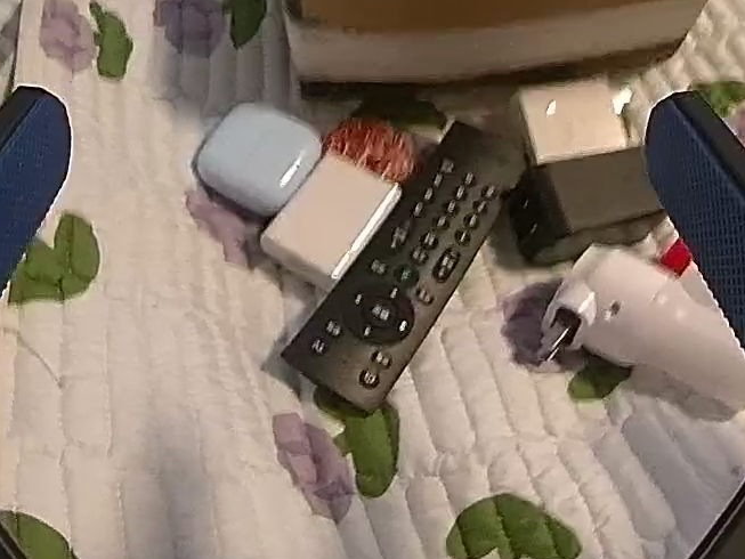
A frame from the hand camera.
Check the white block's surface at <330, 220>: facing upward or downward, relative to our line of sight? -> Up.
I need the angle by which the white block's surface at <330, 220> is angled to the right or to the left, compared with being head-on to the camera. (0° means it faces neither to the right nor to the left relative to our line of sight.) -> 3 degrees right.
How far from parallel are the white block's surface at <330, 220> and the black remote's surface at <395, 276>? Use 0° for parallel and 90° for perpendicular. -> 5 degrees.
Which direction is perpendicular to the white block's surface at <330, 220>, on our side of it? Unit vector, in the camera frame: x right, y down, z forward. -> x=0.10, y=-0.36, z=-0.93
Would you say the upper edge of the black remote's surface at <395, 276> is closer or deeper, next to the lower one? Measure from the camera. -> Deeper.
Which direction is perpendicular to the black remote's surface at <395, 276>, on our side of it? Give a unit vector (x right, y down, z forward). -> x=0.18, y=-0.37, z=-0.91
